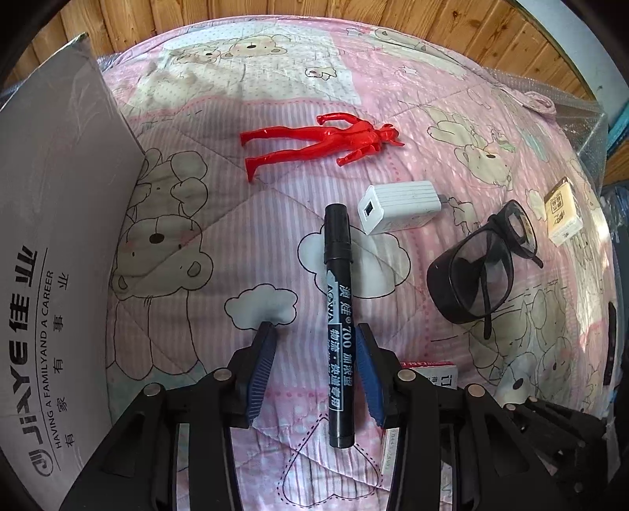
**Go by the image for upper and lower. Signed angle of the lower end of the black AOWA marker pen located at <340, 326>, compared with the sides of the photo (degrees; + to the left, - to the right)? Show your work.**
Ends: lower <342, 448>; upper <334, 203>
Result: -2

